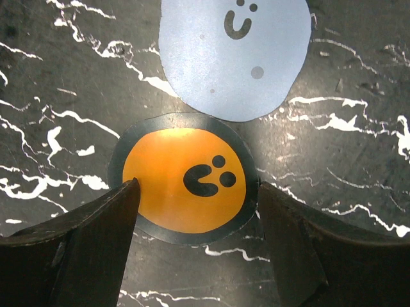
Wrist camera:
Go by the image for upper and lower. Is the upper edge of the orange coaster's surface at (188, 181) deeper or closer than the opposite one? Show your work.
Normal (right, down, forward): [-0.01, 0.17, -0.99]
Result: closer

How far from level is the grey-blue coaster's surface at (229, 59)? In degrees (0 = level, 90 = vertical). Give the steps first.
Normal (right, down, forward): [-0.01, 0.18, -0.98]
Up: [-0.01, 0.17, -0.99]
Result: 1°

